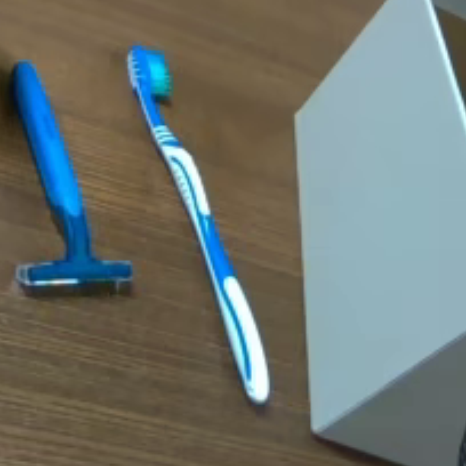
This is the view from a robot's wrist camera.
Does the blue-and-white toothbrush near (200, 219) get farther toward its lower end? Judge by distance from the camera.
no
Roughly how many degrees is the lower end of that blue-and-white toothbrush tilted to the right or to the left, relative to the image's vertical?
21 deg right
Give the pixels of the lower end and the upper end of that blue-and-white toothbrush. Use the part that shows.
(270, 400) and (132, 47)
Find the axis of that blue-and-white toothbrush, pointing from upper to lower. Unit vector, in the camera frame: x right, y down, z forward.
x=0.33, y=0.81, z=-0.48
